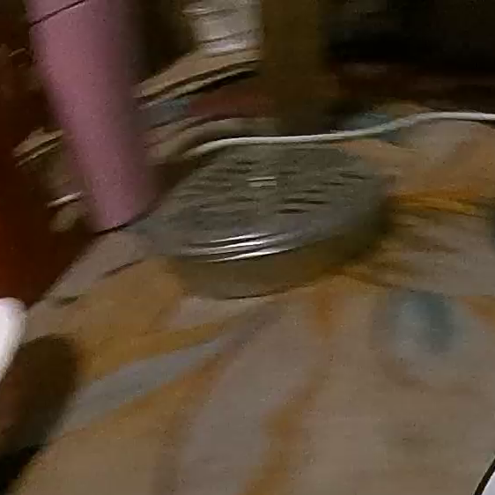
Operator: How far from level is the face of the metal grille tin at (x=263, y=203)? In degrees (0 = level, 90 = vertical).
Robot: 1°
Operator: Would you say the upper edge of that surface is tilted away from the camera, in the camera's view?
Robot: yes
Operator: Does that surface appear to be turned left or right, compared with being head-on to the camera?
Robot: left
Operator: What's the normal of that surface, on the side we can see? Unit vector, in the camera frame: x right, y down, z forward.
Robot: [-0.20, -0.83, -0.52]
